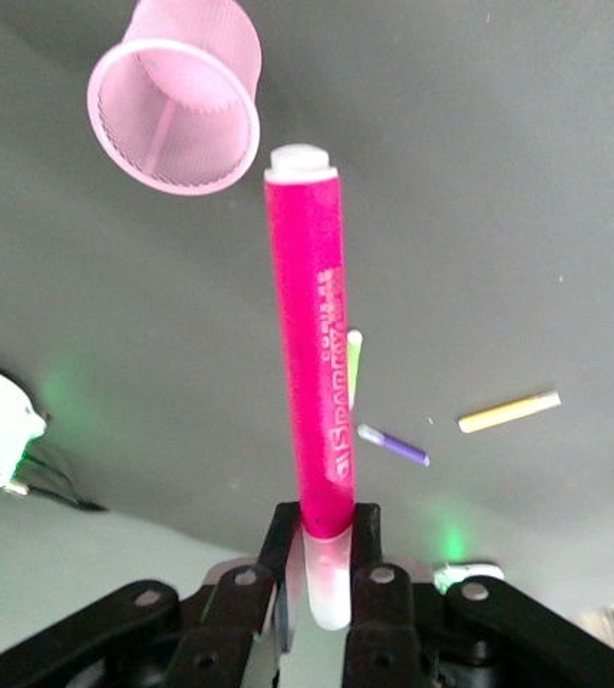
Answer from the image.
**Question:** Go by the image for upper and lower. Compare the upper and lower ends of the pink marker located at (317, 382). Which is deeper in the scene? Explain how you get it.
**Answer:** Ends: upper (299, 145); lower (336, 628)
Axis, lower to upper (right, down, forward): [-0.07, -0.88, -0.47]
Result: the lower end

